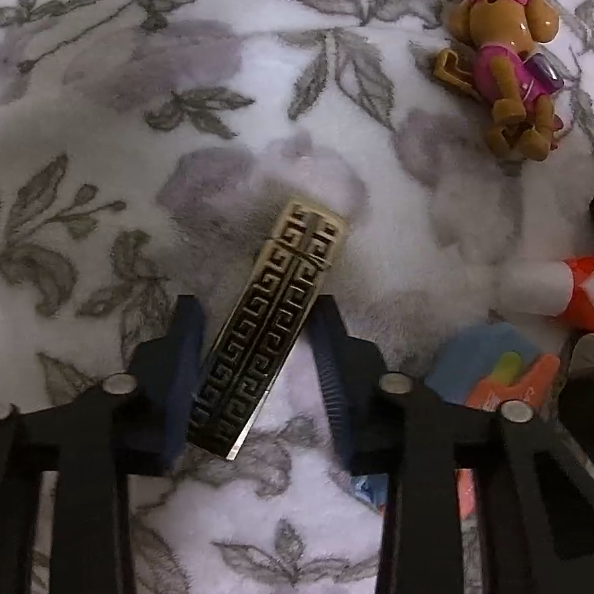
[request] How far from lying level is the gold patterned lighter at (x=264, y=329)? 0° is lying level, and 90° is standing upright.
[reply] 1 degree
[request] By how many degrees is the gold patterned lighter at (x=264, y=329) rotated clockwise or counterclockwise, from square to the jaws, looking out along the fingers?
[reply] clockwise by 31 degrees
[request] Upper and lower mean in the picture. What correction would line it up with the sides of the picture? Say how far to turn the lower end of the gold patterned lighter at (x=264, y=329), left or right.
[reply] turn it right by 27 degrees
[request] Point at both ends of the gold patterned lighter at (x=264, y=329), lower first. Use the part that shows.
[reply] (x=200, y=447) and (x=324, y=207)
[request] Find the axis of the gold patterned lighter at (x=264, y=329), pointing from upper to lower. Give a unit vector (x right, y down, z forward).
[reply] x=-0.44, y=0.89, z=-0.12
